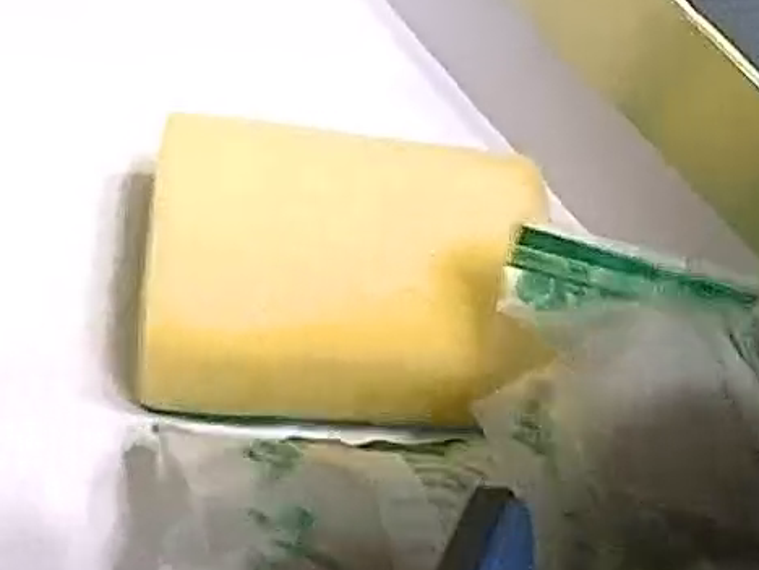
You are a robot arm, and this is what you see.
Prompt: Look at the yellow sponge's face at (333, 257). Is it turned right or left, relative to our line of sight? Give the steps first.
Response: Normal (right, down, forward): x=0.20, y=-0.48, z=-0.85
Result: right

